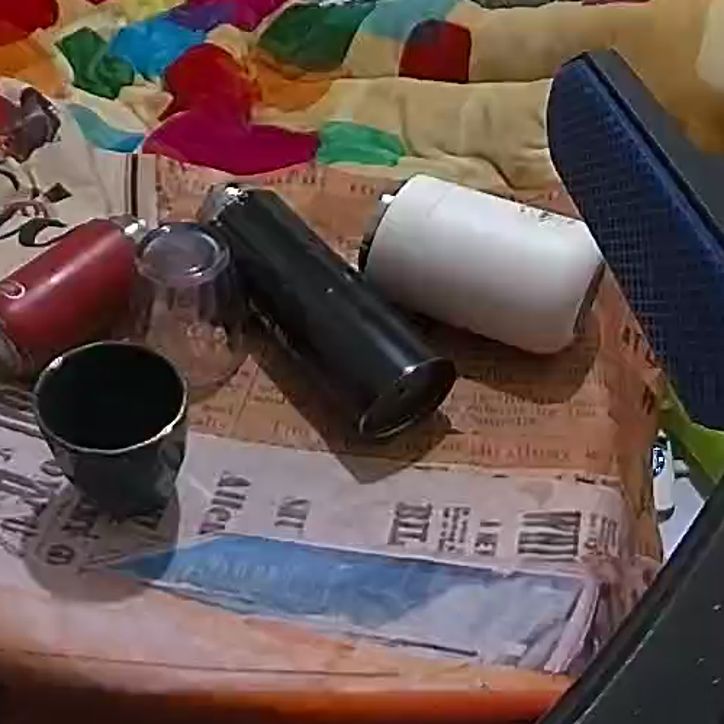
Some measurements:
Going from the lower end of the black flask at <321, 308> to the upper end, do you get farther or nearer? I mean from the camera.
farther
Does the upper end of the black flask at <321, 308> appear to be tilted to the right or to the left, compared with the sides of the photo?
left
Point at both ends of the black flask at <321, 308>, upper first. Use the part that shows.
<224, 188> and <419, 424>
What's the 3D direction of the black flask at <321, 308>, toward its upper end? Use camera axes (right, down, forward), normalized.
[-0.54, -0.68, 0.50]
